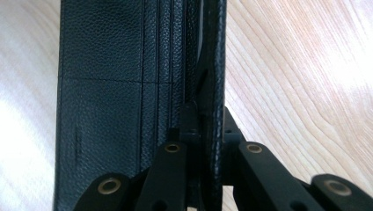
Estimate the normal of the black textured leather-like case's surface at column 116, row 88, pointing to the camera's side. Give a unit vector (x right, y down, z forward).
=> (0.14, -0.02, -0.99)
